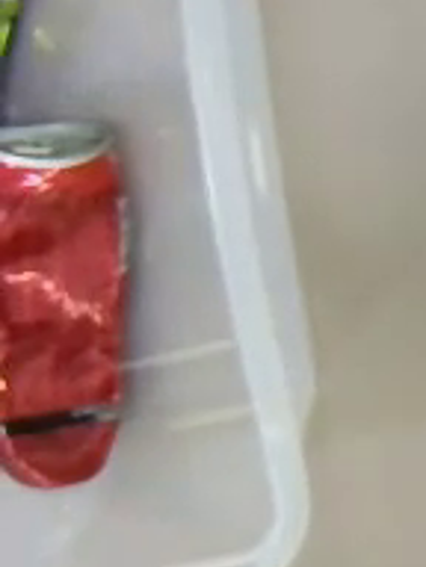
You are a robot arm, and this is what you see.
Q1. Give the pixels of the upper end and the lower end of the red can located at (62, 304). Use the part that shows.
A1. (68, 124) and (72, 485)

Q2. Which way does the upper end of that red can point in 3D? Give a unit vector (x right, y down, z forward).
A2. [0.06, -0.92, -0.38]

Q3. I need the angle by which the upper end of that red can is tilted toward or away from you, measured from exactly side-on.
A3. 24 degrees toward.

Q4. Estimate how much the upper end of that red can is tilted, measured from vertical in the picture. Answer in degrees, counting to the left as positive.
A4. 1

